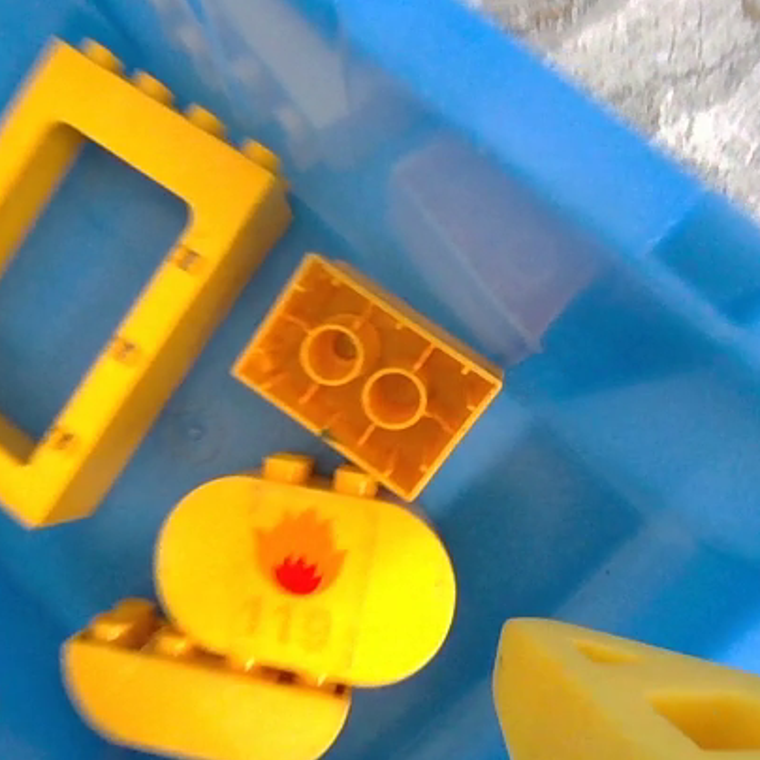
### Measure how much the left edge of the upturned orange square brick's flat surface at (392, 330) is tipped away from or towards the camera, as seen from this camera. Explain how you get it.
Normal (right, down, forward): x=-0.04, y=0.09, z=-0.99
Result: 1 deg away

